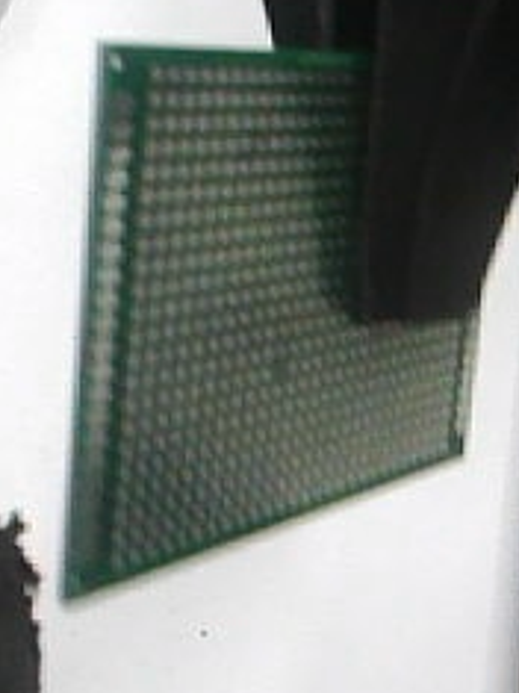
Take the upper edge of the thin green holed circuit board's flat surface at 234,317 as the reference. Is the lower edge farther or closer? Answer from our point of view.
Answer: farther
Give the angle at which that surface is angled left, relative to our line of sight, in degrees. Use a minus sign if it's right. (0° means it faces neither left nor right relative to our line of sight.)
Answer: -48
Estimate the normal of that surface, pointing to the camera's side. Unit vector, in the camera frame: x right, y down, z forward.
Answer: (0.74, 0.23, -0.63)
